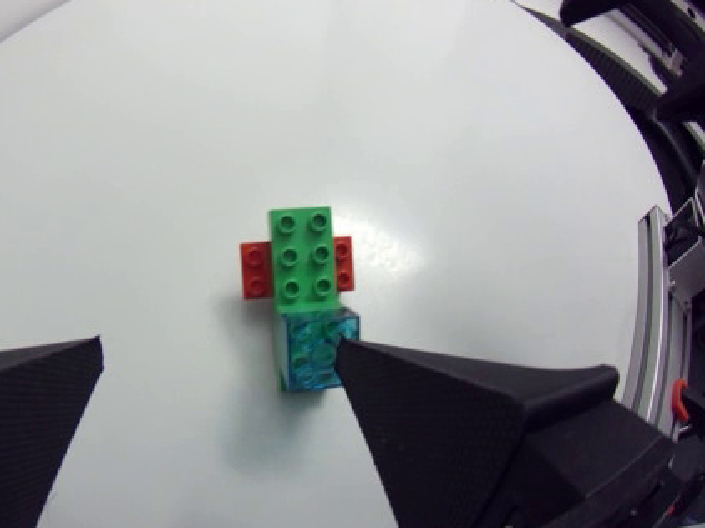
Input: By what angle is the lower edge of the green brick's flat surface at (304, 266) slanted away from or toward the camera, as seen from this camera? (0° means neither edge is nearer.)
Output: 0 degrees
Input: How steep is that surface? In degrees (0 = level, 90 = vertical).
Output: 27 degrees
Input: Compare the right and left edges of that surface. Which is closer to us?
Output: The left edge
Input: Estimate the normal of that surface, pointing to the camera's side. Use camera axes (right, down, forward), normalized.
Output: x=0.31, y=-0.01, z=-0.95
